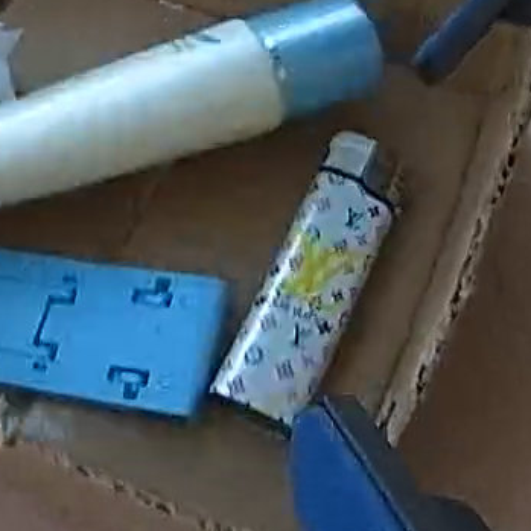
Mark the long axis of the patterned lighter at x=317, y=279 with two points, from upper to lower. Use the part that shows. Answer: x=376, y=141 and x=251, y=415
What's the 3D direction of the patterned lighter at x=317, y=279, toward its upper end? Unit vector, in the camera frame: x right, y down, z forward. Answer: (0.39, -0.80, 0.45)
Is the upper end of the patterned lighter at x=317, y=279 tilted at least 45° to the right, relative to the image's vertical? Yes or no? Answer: no
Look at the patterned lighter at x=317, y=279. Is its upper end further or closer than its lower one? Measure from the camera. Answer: further
